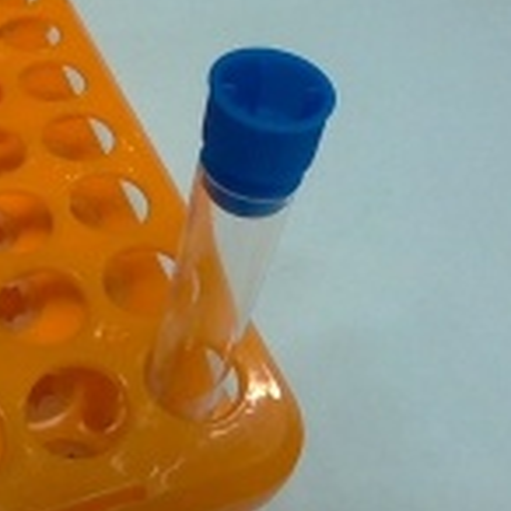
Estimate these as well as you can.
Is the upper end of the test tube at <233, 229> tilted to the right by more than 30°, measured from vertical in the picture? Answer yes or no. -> no
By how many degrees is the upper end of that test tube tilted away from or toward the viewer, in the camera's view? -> toward the viewer by 52°
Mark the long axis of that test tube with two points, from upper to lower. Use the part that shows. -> <284, 52> and <179, 415>
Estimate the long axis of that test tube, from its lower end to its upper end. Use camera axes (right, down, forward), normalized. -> [0.21, -0.62, -0.76]
